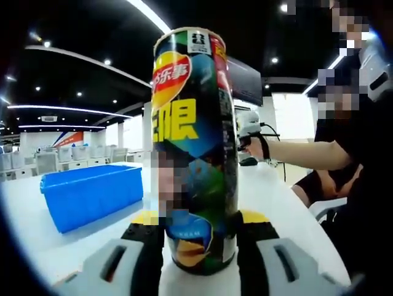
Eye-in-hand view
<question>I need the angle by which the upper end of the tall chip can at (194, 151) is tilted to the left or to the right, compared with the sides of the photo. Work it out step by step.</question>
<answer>Ends: upper (190, 27); lower (203, 275)
Result: Left by 3 degrees</answer>
